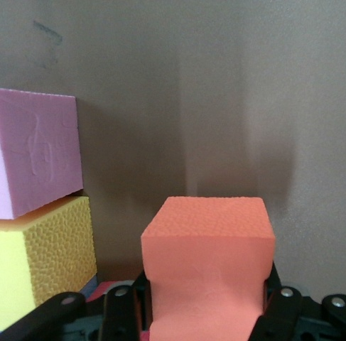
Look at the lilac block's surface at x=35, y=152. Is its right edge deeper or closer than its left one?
Deeper.
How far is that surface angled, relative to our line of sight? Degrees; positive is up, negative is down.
0
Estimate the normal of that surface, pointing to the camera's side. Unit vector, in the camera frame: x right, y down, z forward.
(0.96, 0.02, -0.26)
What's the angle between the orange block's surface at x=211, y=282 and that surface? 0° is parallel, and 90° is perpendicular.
84 degrees.
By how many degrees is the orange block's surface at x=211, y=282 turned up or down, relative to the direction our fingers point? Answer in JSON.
{"direction": "down", "degrees": 8}
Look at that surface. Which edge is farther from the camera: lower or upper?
The lower edge.
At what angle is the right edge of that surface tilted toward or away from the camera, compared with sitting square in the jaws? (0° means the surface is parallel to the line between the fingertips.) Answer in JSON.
{"direction": "away", "degrees": 2}
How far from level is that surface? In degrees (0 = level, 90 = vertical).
6 degrees.
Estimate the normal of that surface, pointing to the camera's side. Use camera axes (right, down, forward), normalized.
(-0.16, 0.21, -0.96)
